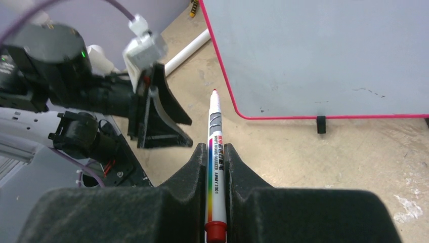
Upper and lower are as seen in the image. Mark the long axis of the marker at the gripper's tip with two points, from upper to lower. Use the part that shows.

(214, 89) and (215, 242)

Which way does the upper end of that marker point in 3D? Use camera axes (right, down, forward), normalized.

x=0.00, y=-0.53, z=0.85

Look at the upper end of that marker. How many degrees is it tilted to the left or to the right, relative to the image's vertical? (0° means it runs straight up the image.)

0 deg

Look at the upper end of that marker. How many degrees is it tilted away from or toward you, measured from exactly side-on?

Away by 55 deg

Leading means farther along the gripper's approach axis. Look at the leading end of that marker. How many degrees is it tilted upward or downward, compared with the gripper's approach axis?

Down by 14 deg

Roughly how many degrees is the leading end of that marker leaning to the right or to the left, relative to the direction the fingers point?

Left by 1 deg

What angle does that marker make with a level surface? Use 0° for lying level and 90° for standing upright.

26 deg

